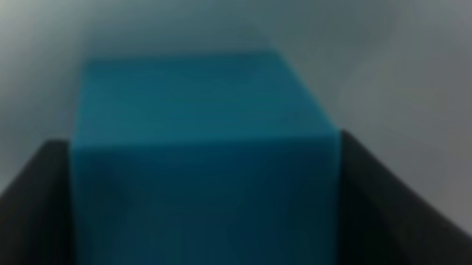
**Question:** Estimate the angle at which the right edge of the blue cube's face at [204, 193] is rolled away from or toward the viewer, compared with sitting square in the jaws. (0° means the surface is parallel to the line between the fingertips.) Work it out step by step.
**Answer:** Normal (right, down, forward): x=0.19, y=0.36, z=-0.91
Line between the fingertips: x=0.99, y=-0.02, z=0.11
Result: 5° away

